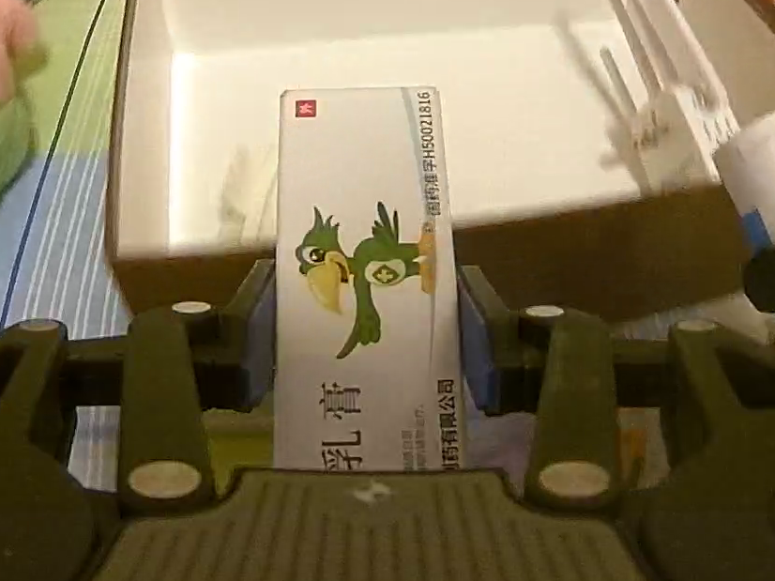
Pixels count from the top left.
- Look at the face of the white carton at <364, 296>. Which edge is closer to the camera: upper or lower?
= lower
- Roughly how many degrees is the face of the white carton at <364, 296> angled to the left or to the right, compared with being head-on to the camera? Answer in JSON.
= {"direction": "right", "degrees": 1}
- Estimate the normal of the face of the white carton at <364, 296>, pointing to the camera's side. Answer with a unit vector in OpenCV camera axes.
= (0.05, -0.27, -0.96)
